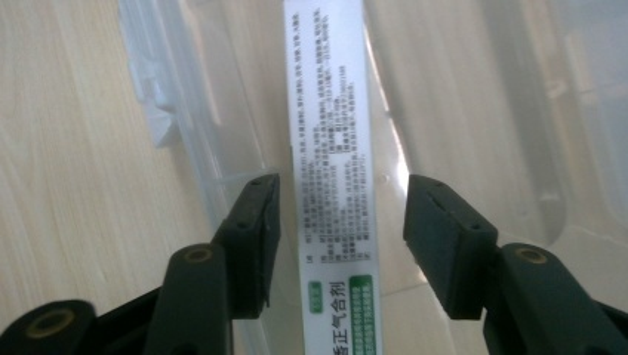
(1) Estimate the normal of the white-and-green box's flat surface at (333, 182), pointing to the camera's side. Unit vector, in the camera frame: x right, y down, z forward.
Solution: (-0.04, 0.05, -1.00)
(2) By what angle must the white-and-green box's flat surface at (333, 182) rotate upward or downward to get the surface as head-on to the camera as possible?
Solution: turn it upward by 4 degrees
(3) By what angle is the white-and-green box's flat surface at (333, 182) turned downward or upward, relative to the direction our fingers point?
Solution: upward by 15 degrees
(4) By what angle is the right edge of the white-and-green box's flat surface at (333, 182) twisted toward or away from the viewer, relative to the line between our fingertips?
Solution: toward the viewer by 3 degrees
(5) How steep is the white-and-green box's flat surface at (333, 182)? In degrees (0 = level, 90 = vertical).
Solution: 1 degree
